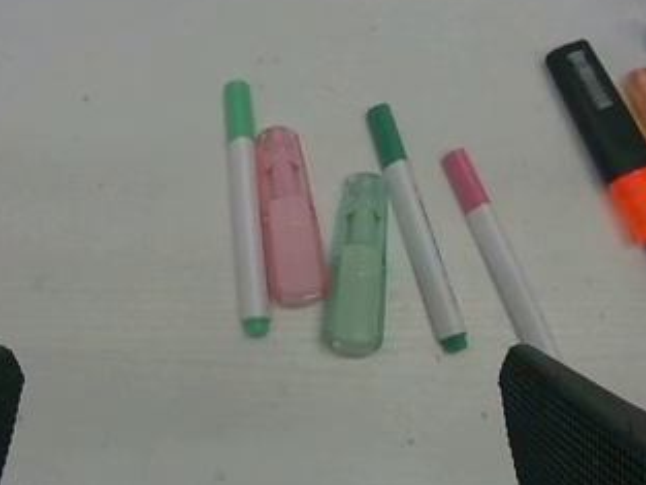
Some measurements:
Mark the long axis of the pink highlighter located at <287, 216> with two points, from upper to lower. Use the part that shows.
<273, 126> and <300, 304>
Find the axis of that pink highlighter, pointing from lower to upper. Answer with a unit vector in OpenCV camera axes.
(-0.15, -0.94, 0.31)
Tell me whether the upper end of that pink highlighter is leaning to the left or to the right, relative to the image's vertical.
to the left
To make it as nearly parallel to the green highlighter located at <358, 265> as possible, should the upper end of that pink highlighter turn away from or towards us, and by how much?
0°
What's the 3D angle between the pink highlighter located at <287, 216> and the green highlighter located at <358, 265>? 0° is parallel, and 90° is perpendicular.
13°
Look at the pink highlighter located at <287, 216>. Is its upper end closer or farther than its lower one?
farther
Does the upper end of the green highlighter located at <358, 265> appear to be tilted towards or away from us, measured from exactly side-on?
away from us
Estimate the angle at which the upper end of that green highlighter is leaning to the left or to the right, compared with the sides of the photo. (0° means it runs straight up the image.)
4° to the right
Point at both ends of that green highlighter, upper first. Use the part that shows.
<364, 173> and <352, 356>
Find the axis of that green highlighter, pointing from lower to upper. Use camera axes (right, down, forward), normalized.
(0.07, -0.95, 0.32)
